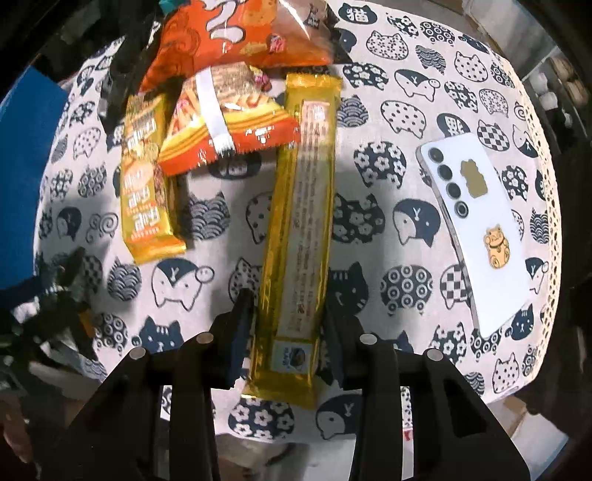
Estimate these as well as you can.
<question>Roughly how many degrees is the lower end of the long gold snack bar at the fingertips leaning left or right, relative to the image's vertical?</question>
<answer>left by 6 deg</answer>
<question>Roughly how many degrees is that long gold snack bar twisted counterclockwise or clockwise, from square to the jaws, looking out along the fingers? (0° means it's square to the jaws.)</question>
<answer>clockwise by 7 deg</answer>
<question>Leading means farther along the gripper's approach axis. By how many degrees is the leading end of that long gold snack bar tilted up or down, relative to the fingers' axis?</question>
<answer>up by 67 deg</answer>
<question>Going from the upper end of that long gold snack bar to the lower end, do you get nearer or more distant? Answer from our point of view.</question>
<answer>nearer</answer>
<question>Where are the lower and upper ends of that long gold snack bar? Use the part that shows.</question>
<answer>(280, 406) and (314, 72)</answer>
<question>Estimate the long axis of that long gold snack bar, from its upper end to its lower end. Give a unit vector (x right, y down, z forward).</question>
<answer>x=-0.11, y=0.98, z=-0.14</answer>
